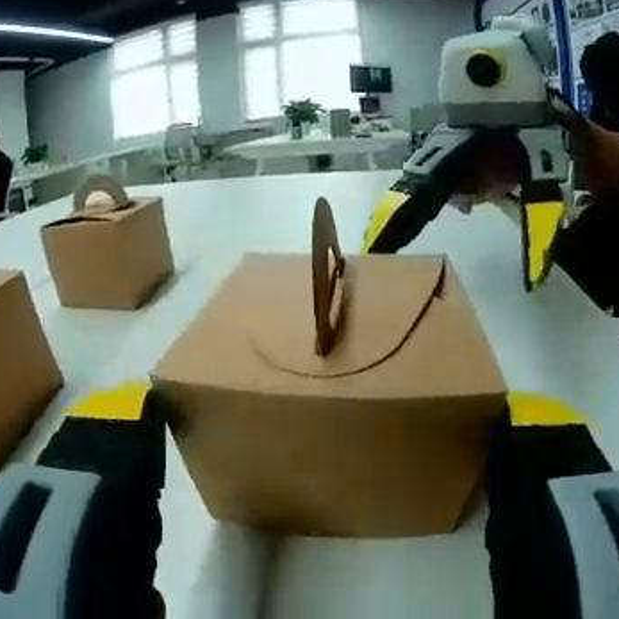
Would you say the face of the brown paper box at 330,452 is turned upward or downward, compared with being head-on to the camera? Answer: down
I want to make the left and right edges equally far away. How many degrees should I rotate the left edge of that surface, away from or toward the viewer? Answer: turn it 8° toward the viewer
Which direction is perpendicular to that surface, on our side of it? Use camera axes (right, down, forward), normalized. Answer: x=-0.14, y=0.48, z=-0.87
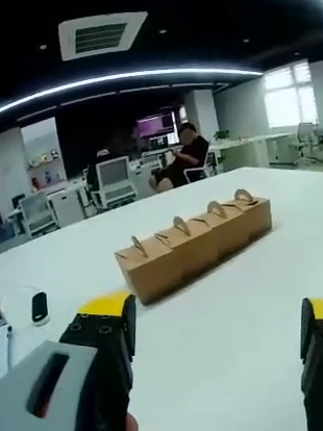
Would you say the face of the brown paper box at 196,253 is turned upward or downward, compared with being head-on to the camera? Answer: down
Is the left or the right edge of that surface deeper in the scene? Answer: right
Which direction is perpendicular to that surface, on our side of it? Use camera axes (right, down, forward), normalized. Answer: x=0.45, y=0.17, z=-0.88
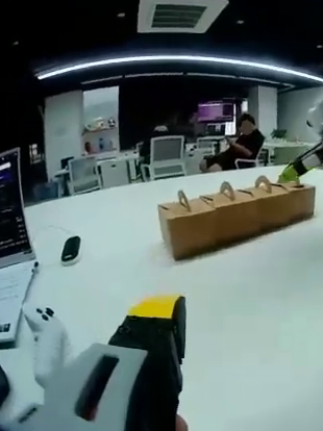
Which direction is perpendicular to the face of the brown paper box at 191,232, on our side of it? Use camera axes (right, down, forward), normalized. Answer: x=0.24, y=0.29, z=-0.93
